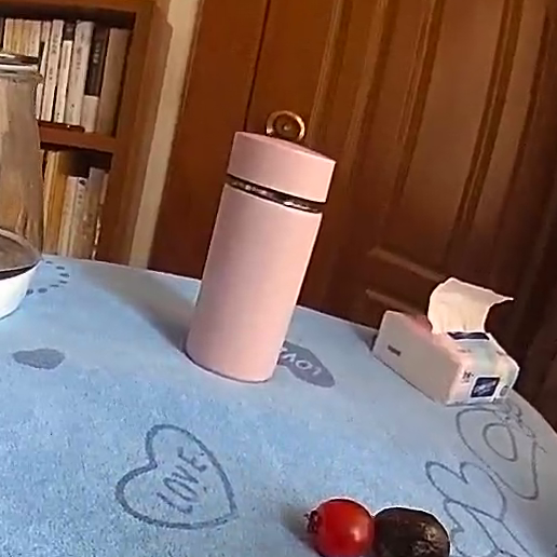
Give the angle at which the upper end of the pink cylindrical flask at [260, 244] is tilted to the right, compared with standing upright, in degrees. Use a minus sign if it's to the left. -4
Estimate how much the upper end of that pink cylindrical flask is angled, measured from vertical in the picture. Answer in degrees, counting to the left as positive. -14
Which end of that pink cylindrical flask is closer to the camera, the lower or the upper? Upper
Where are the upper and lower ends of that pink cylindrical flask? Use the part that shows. [290, 112] and [225, 378]
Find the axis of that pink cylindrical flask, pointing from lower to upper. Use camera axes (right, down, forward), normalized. (0.28, -0.93, -0.24)
